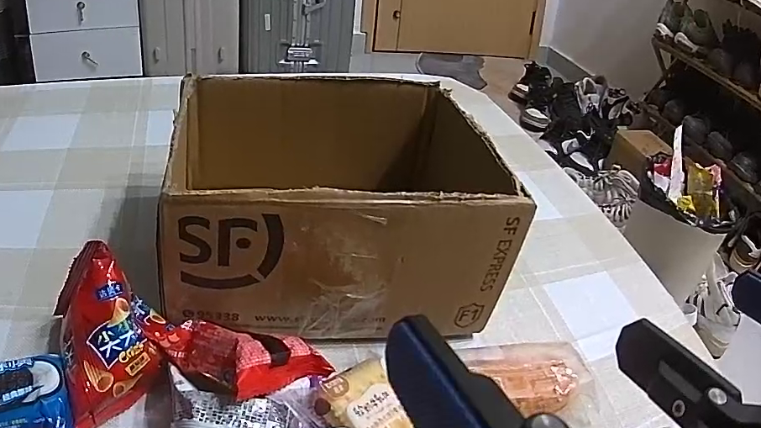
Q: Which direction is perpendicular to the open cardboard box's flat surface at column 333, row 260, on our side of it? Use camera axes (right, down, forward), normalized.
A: x=0.17, y=0.56, z=-0.81
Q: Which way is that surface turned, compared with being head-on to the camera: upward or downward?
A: Down
